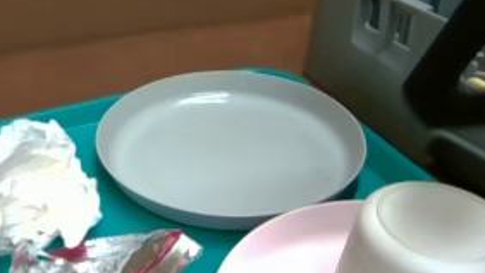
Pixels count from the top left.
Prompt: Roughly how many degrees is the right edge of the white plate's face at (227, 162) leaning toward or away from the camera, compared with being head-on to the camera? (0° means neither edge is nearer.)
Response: 3 degrees away

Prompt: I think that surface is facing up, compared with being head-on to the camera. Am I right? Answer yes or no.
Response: yes

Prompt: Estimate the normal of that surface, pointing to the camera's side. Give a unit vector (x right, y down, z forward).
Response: x=0.05, y=-0.82, z=-0.58

